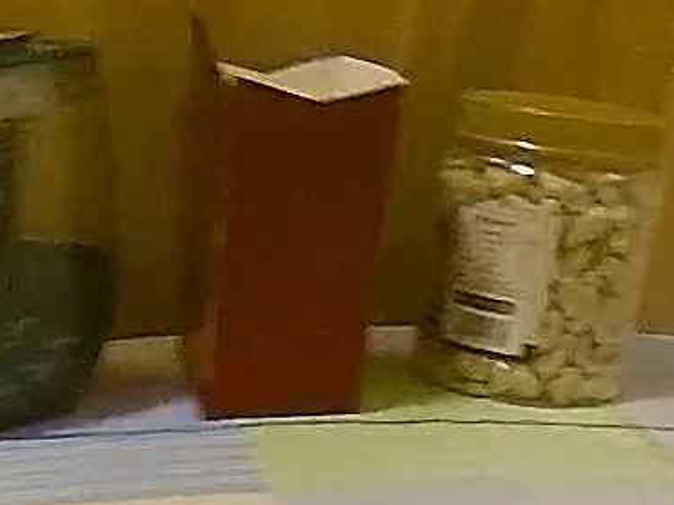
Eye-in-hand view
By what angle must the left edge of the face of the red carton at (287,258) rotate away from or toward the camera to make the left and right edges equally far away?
turn it away from the camera by 12 deg
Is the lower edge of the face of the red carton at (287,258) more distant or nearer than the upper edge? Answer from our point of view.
more distant
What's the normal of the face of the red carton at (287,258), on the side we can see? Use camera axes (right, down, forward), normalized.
(0.23, 0.22, -0.95)
